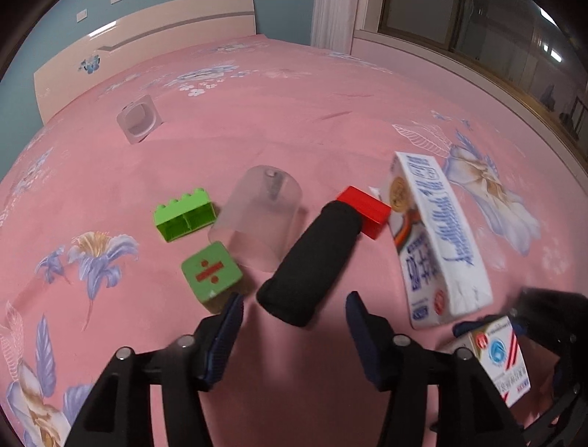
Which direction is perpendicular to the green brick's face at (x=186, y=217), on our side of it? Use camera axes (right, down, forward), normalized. x=0.49, y=0.72, z=-0.49
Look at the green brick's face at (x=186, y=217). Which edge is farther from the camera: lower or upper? lower
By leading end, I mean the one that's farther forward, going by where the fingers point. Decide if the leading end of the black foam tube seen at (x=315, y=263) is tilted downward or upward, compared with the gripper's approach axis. up
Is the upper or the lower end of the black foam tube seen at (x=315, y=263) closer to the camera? lower
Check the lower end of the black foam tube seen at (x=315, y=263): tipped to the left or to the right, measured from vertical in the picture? left
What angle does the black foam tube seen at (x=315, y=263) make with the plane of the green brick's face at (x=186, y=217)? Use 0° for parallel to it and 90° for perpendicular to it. 29°
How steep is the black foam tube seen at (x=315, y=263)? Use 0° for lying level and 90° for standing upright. 4°
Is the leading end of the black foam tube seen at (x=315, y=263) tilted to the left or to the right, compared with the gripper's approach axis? right
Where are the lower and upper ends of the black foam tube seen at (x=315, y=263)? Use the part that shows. (x=279, y=320) and (x=350, y=205)
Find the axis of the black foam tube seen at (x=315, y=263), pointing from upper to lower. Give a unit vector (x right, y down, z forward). x=-0.52, y=0.70, z=-0.49
